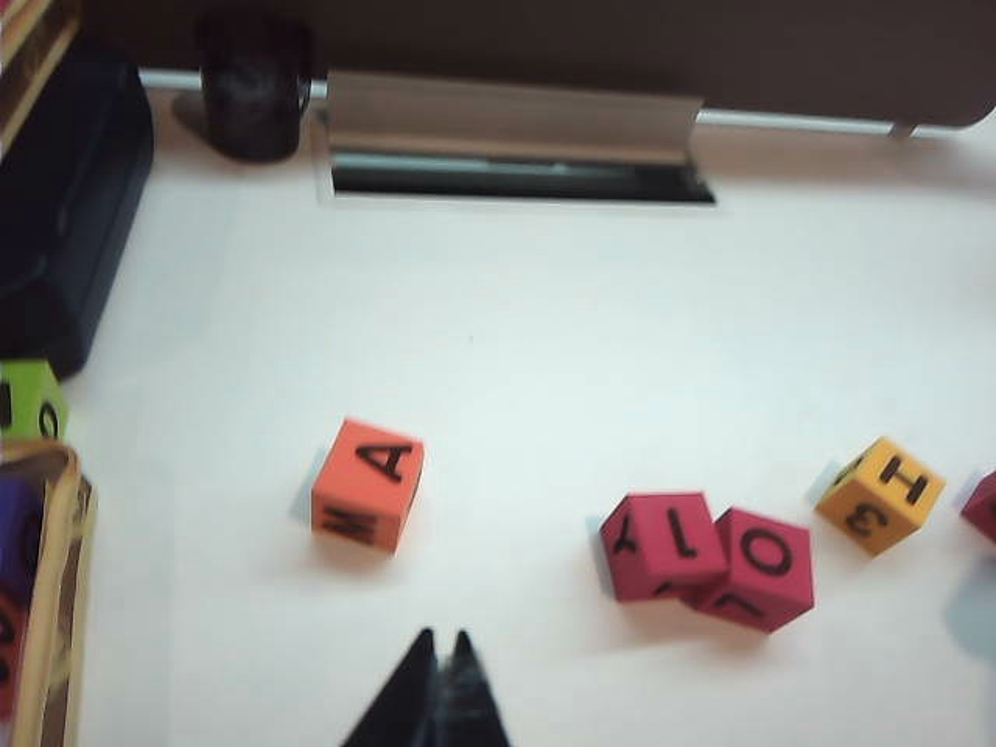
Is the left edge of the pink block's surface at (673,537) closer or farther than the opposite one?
Closer

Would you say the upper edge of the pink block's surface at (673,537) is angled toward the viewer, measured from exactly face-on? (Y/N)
N

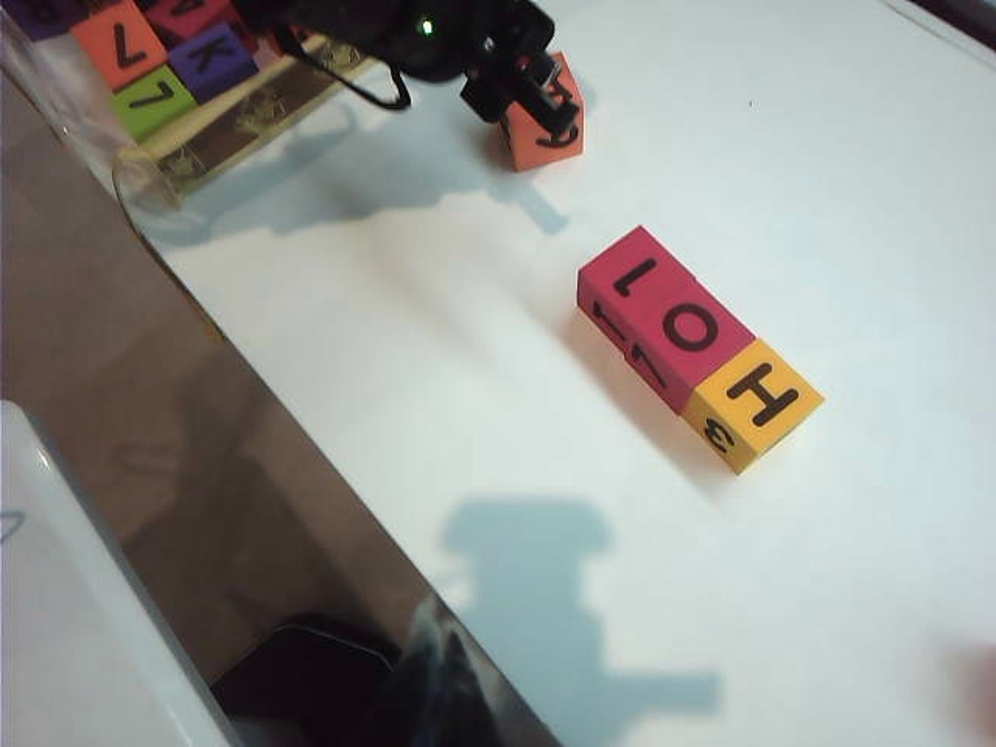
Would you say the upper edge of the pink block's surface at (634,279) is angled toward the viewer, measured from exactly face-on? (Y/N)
N

